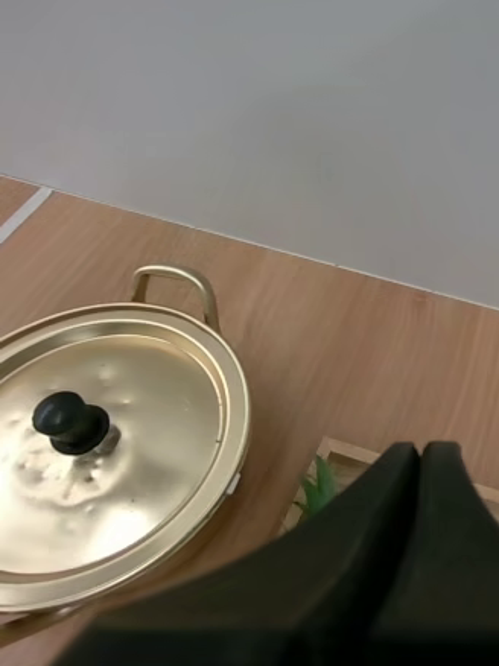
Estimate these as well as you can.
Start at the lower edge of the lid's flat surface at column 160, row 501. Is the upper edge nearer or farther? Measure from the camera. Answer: farther
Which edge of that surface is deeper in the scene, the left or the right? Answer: left
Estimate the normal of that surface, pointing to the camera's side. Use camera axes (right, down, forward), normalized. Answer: [-0.21, -0.59, -0.78]
